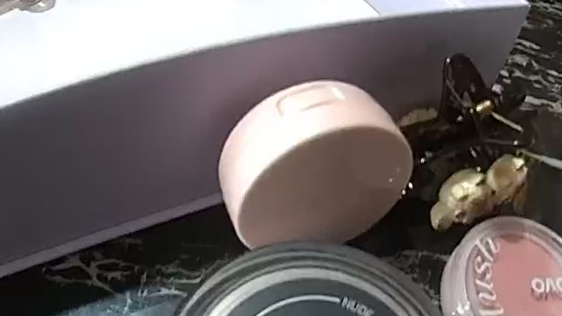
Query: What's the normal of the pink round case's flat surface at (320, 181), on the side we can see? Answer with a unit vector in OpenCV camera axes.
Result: x=0.35, y=0.64, z=-0.68
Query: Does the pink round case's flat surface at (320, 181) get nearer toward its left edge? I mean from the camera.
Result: yes
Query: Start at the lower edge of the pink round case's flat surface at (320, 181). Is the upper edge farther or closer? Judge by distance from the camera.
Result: closer
